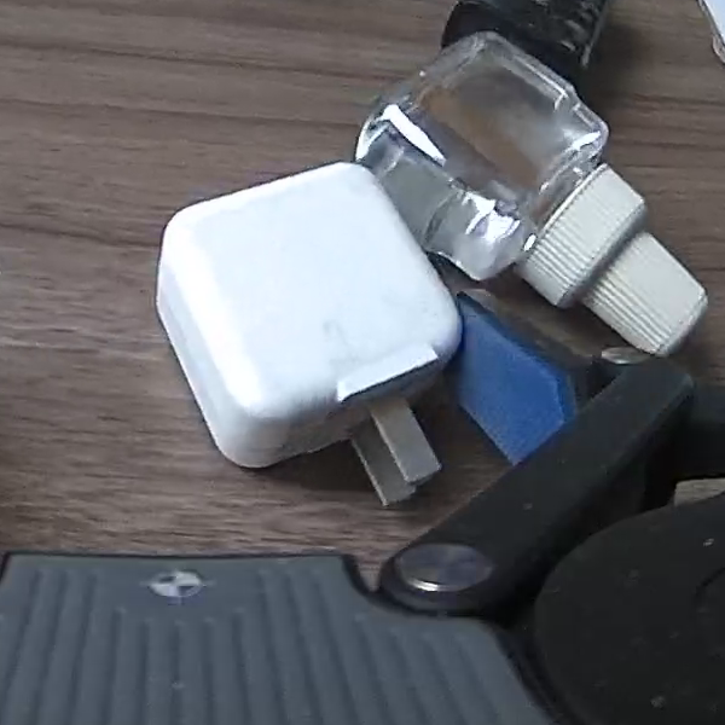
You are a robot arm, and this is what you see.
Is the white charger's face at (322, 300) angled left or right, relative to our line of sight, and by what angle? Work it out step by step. Normal (right, down, forward): [0.21, -0.39, -0.90]
Result: 11 degrees right
